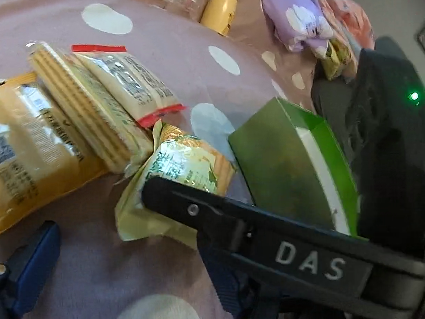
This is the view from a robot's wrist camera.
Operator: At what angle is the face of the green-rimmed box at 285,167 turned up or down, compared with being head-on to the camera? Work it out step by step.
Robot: Normal (right, down, forward): [-0.68, 0.04, -0.73]
Result: Down by 4 degrees
